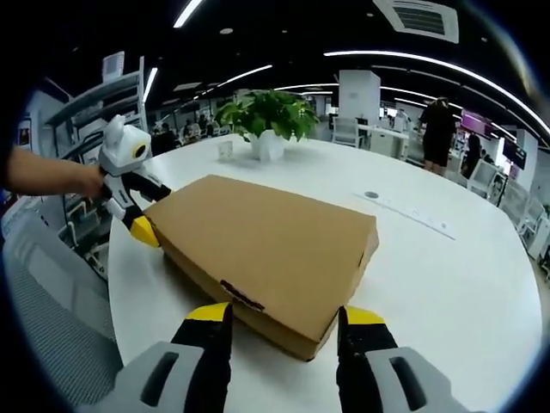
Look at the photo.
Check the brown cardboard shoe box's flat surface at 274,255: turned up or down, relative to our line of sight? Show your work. Normal (right, down, forward): (-0.10, -0.85, -0.51)
Result: up
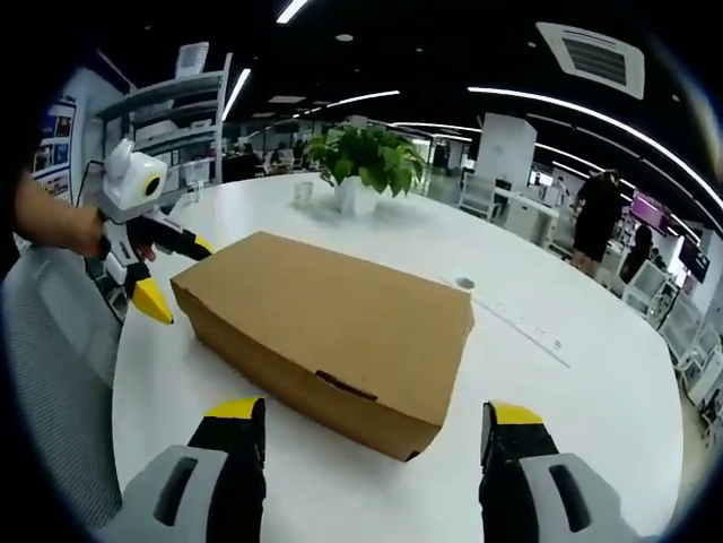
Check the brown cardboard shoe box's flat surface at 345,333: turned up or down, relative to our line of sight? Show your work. Normal (right, down, forward): (0.07, -0.87, -0.49)
Result: up
